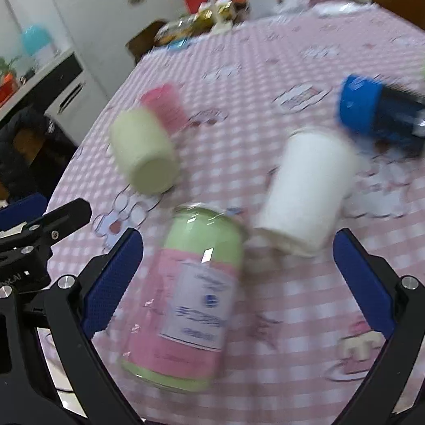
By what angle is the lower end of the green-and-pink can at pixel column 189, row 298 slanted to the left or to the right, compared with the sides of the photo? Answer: Left by 13 deg
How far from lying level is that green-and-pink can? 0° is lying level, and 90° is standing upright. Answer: 6 deg
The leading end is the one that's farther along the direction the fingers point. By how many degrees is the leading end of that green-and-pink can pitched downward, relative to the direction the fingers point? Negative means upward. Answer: -39
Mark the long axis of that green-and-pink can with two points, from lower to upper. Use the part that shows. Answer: column 170, row 388 and column 211, row 206
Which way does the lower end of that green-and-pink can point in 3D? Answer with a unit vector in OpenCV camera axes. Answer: [-0.21, 0.90, -0.39]
